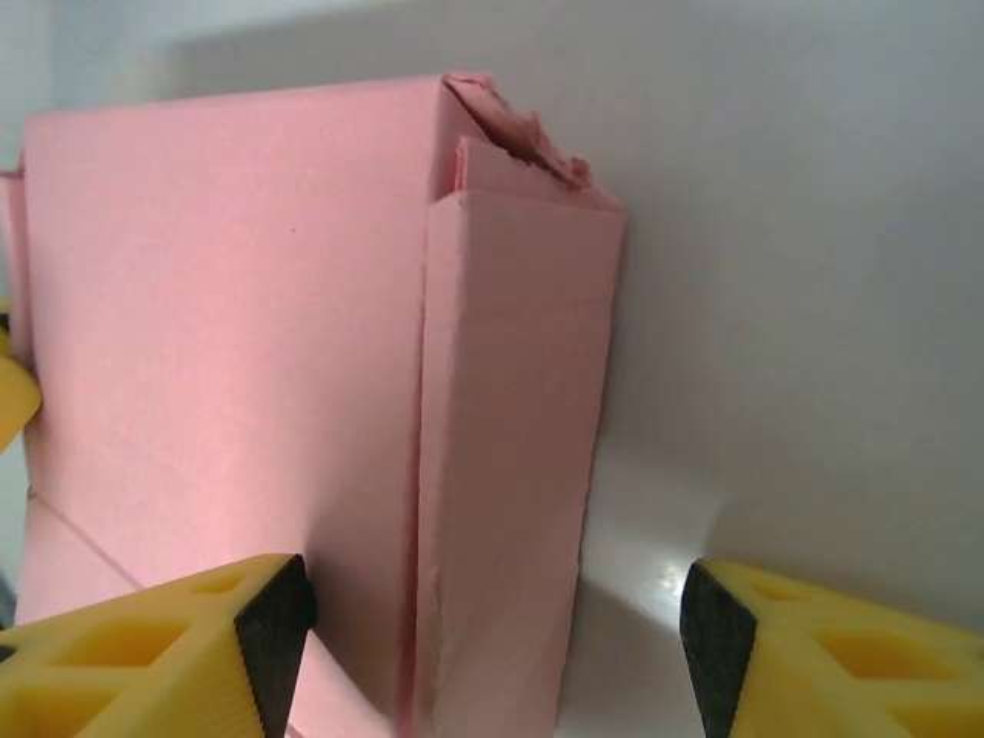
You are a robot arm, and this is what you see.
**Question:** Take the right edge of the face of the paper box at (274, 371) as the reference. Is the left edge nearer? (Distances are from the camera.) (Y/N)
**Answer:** N

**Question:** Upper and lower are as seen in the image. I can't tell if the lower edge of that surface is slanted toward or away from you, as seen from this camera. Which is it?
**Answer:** Away.

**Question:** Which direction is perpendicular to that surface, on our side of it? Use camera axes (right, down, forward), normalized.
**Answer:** (-0.60, 0.10, -0.79)

